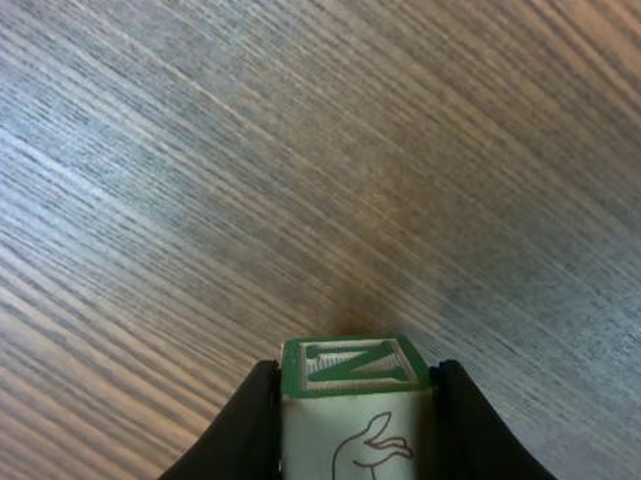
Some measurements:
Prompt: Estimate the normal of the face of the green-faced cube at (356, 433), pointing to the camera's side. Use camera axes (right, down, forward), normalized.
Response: [0.01, 0.11, -0.99]

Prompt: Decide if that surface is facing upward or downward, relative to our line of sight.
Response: Down.

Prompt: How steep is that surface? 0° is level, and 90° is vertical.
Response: 18°.

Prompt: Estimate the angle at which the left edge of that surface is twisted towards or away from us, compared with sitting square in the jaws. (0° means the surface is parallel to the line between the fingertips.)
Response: 6° towards.

